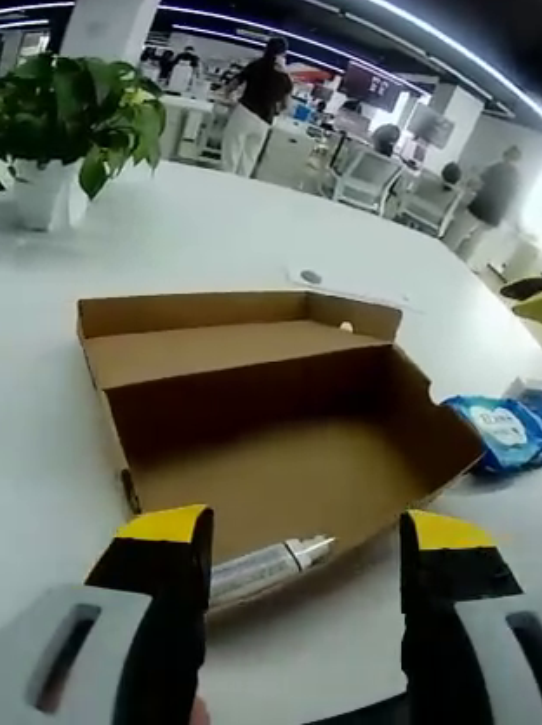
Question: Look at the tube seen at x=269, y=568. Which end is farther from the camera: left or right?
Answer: the right end

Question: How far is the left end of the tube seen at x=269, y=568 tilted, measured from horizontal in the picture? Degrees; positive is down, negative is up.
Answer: 22

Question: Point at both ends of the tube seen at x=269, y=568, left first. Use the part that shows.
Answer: x=202, y=592 and x=335, y=539

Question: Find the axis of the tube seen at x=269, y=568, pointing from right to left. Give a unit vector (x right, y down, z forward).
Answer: [-0.85, 0.08, -0.53]

